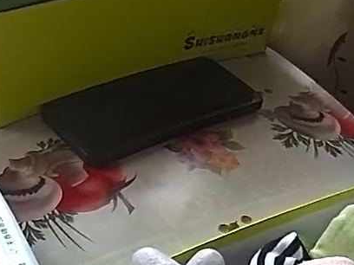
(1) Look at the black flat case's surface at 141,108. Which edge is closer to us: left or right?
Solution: Left.
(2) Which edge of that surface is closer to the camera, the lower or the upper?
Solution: Lower.
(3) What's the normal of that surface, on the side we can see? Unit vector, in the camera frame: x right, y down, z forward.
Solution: [0.16, -0.76, -0.63]
